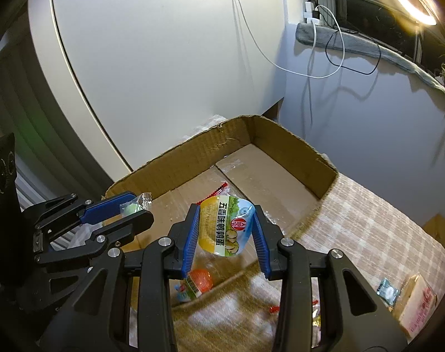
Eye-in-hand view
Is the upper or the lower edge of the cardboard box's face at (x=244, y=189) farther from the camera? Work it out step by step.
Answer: Normal (right, down, forward): (-0.14, -0.60, -0.79)
Result: the upper edge
